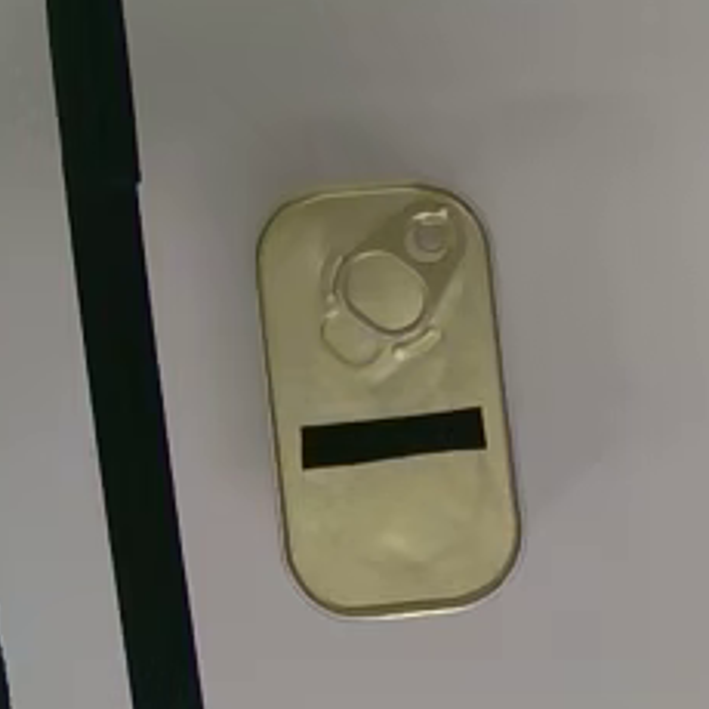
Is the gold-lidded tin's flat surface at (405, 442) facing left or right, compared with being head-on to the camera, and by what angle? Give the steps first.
Normal (right, down, forward): x=-0.01, y=-0.16, z=-0.99
Result: 2° right.

